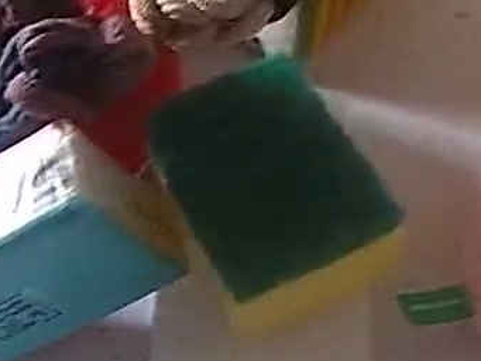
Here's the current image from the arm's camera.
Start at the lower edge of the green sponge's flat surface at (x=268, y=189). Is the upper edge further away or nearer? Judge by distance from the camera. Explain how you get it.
Normal (right, down, forward): (-0.13, -0.51, -0.85)
Result: further away
